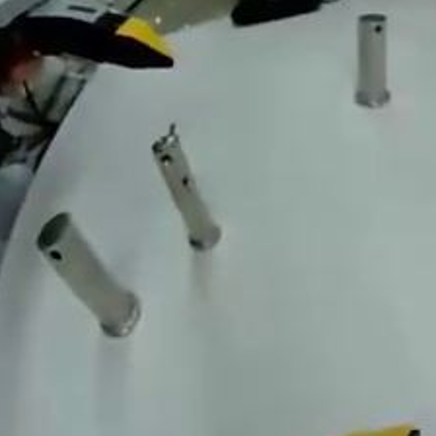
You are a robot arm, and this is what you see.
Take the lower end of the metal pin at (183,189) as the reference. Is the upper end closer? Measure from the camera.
yes
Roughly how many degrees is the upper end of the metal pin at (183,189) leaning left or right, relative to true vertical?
0°
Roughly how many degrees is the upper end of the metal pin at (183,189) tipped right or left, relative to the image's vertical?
23° left
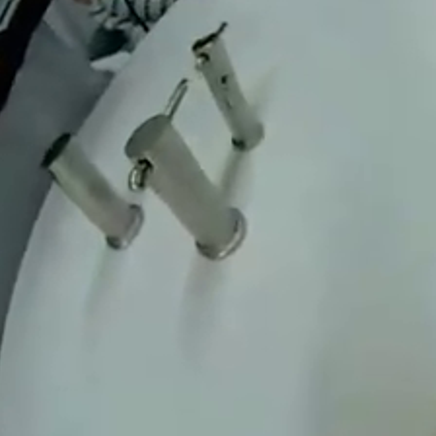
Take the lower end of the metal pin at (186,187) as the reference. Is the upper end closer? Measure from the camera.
yes
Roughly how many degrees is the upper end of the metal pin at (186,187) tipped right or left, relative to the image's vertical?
35° left
